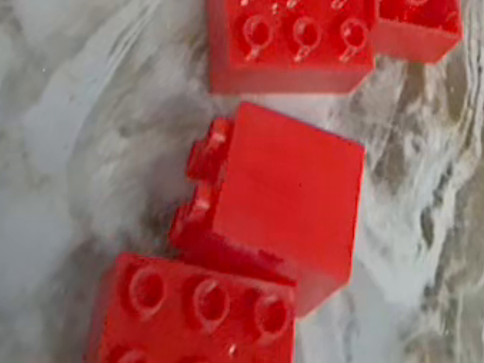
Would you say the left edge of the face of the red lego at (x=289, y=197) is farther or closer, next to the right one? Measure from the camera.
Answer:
closer
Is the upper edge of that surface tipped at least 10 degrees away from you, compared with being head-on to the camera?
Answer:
yes
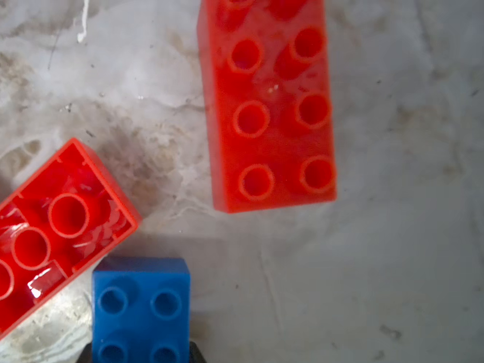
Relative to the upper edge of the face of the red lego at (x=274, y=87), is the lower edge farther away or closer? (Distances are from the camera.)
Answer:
closer
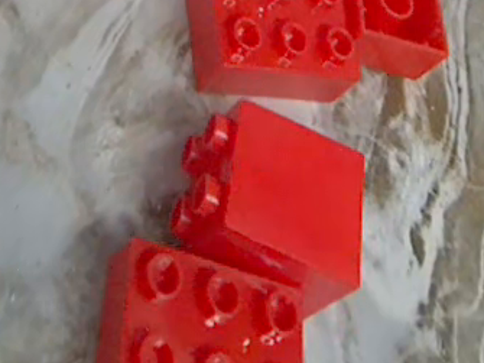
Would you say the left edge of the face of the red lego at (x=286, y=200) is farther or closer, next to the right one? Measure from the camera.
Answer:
closer
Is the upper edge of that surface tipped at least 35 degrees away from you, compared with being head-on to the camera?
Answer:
no
